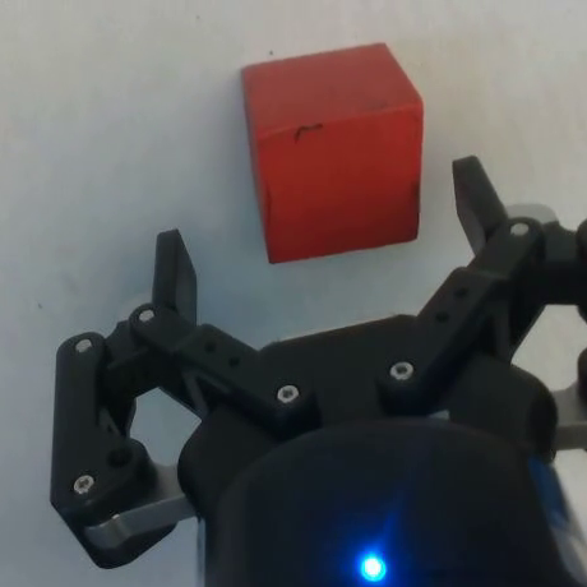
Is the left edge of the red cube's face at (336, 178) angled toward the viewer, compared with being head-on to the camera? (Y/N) Y
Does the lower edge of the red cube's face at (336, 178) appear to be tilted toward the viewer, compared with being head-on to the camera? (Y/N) N
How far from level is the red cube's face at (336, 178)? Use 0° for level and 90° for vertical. 4°
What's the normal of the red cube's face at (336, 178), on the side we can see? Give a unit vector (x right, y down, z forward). [0.17, 0.65, -0.74]
